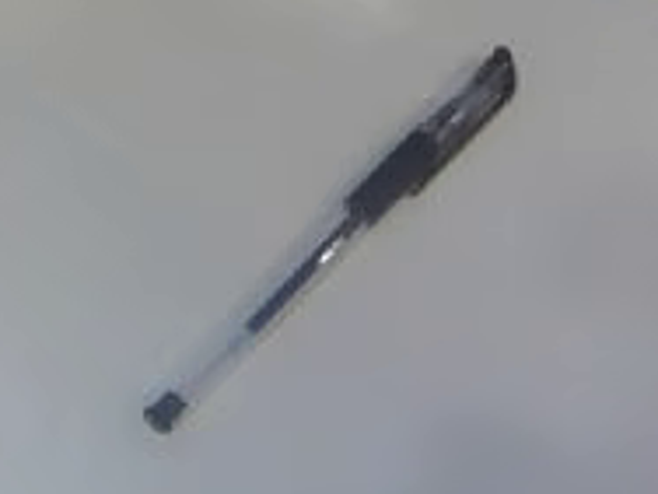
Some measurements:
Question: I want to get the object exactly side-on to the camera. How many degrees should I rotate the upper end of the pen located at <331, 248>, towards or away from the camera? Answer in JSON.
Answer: {"turn": "towards", "degrees": 23}

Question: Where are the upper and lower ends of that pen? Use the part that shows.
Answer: <516, 58> and <154, 428>

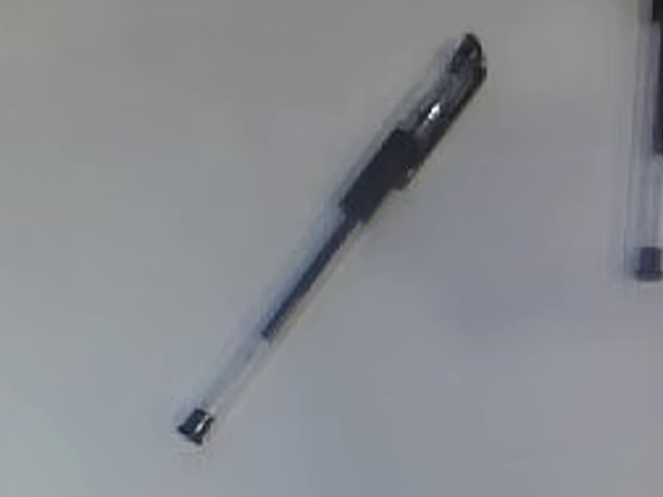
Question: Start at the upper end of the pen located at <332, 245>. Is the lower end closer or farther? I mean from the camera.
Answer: closer

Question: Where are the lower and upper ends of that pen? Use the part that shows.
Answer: <187, 439> and <484, 43>

